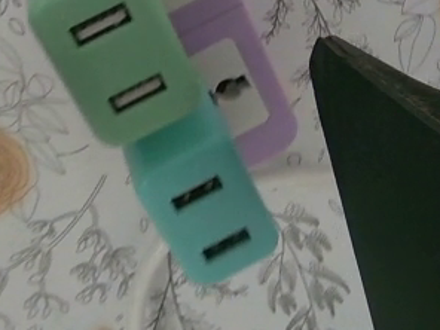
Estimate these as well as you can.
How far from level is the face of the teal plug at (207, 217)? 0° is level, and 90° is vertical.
2 deg
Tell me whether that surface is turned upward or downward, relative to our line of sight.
down
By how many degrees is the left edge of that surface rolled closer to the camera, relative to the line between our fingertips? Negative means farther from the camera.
10
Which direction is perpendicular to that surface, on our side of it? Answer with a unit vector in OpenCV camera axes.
(0.26, 0.56, -0.79)
